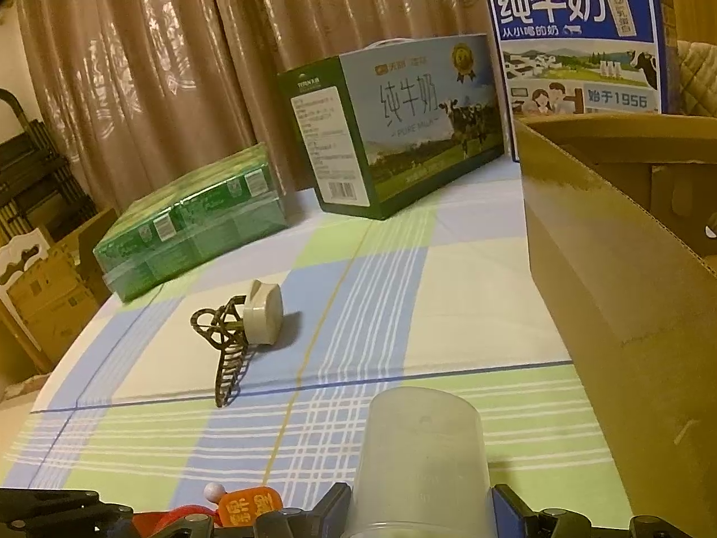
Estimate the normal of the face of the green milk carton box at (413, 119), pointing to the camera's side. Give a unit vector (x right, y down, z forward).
(0.64, 0.19, -0.75)

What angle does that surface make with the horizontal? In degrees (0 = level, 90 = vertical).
89°.

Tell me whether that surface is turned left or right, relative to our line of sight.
Right.

